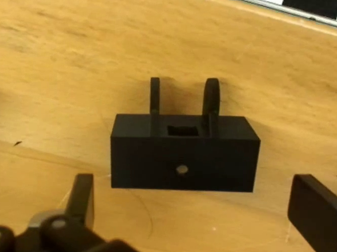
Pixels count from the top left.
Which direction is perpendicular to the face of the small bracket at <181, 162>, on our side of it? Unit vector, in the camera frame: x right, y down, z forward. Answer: x=0.06, y=0.34, z=-0.94
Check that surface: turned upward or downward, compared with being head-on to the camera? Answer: Down.
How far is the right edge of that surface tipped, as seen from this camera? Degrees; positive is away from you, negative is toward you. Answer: 6
